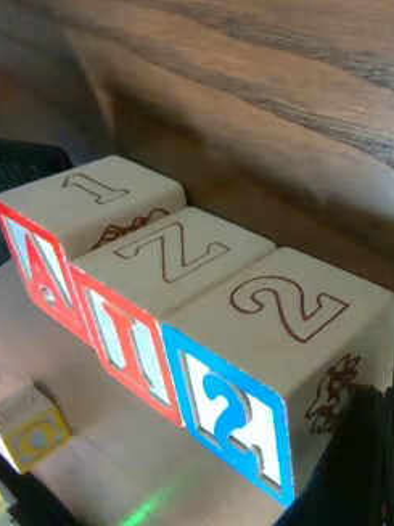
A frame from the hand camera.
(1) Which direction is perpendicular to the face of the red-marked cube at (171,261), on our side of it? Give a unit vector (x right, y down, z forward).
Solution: [-0.16, -0.81, -0.56]
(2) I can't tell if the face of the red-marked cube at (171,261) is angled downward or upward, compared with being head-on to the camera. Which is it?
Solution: Up
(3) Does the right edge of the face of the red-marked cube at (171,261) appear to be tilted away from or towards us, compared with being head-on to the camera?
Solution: Towards
